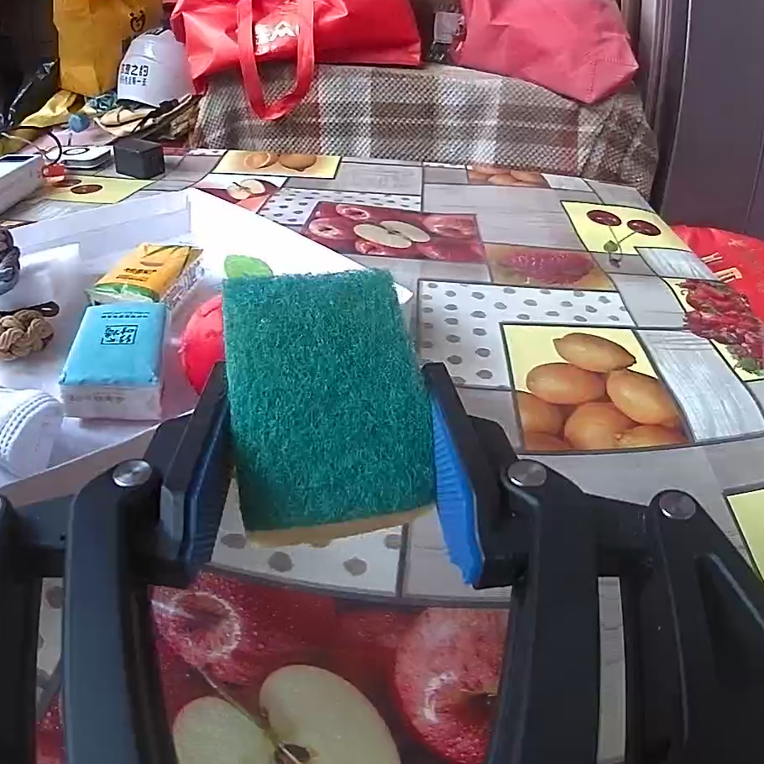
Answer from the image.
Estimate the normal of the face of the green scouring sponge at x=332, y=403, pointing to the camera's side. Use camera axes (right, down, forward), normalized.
(0.15, -0.38, -0.91)
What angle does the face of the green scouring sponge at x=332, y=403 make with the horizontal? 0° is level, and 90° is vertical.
29°
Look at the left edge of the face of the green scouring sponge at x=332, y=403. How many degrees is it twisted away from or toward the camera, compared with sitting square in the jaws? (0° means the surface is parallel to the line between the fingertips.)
Toward by 4°
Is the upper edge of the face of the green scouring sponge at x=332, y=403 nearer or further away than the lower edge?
Further away
